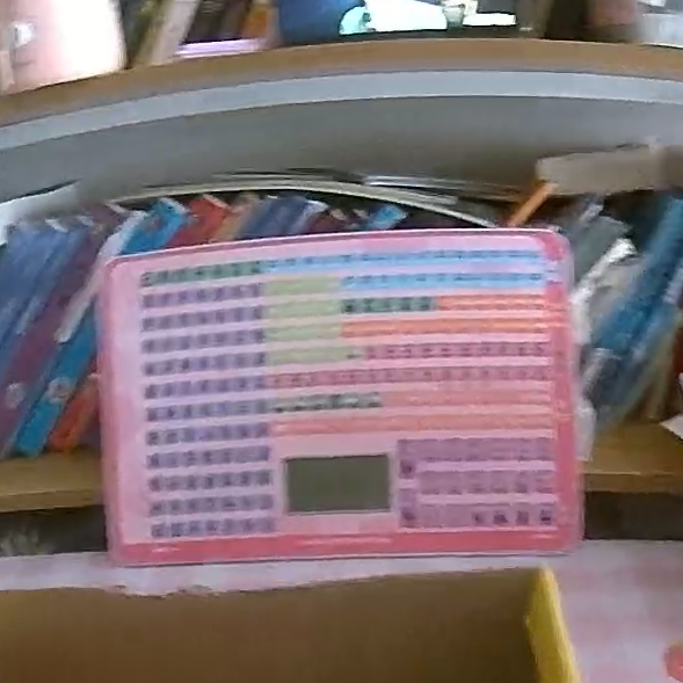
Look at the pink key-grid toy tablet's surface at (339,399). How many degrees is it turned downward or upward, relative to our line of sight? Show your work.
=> Normal (right, down, forward): (-0.08, -0.15, -0.99)
Result: up by 5 degrees
